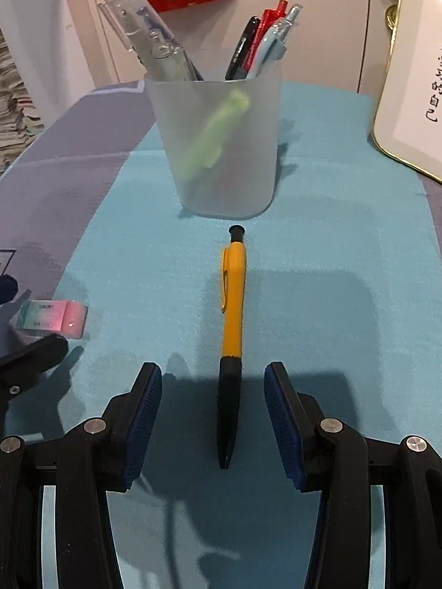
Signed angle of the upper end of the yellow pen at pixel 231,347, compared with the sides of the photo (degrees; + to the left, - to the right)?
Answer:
-2
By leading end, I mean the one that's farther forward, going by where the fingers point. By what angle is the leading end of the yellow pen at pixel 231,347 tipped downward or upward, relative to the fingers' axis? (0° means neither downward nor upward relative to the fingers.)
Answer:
Up by 47°.
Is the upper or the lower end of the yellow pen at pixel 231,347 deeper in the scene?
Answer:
Upper.
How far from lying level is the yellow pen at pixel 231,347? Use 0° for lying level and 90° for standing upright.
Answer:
0°.
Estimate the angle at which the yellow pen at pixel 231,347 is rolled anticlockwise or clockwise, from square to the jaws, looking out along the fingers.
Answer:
Clockwise by 4°.
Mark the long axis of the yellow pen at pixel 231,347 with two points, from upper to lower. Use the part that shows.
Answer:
234,224 and 225,469
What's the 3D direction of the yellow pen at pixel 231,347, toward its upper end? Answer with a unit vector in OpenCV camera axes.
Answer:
[0.04, -0.88, 0.47]
